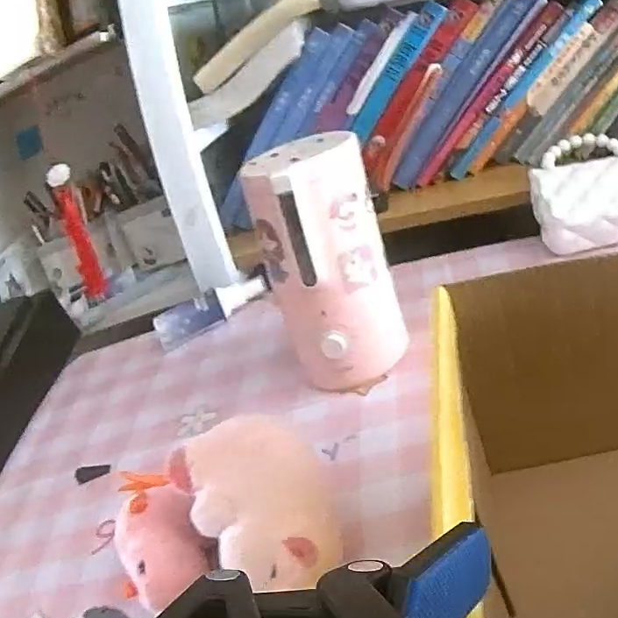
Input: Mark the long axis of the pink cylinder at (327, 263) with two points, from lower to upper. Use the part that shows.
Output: (365, 385) and (296, 140)
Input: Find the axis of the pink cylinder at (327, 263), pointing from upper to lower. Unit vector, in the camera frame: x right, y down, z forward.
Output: [0.31, 0.87, 0.40]
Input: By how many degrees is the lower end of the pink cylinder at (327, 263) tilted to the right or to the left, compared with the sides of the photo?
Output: 16 deg right
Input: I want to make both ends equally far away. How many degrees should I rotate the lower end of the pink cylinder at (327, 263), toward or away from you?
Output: Turn it 21 deg toward me
